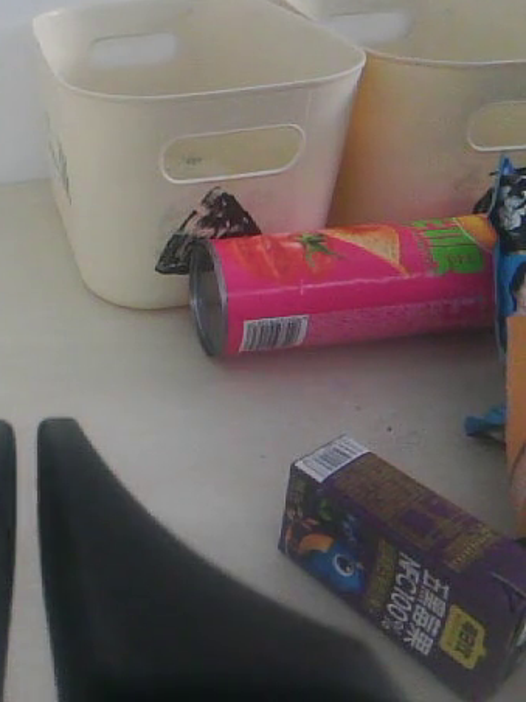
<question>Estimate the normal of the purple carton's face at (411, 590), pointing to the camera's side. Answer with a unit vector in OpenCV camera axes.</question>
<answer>(-0.67, 0.40, -0.62)</answer>
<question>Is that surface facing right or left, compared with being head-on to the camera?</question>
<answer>Left</answer>
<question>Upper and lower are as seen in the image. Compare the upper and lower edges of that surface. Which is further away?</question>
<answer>Lower</answer>
